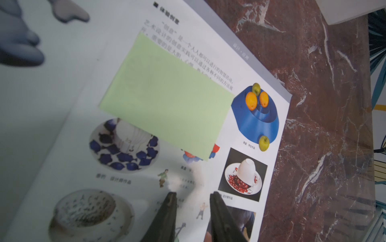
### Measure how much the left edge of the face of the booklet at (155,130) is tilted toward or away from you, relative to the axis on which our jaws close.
Toward by 28°.

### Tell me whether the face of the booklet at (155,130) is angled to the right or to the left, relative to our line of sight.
Right.

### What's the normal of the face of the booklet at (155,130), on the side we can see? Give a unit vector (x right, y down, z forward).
[0.48, -0.01, -0.88]

